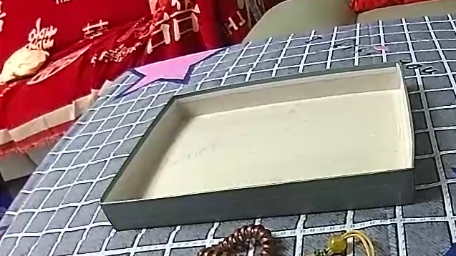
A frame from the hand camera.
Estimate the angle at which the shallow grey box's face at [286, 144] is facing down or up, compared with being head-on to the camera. up by 58 degrees
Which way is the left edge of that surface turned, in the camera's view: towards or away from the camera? away from the camera
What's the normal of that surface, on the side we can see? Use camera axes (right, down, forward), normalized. x=-0.29, y=-0.84, z=-0.46
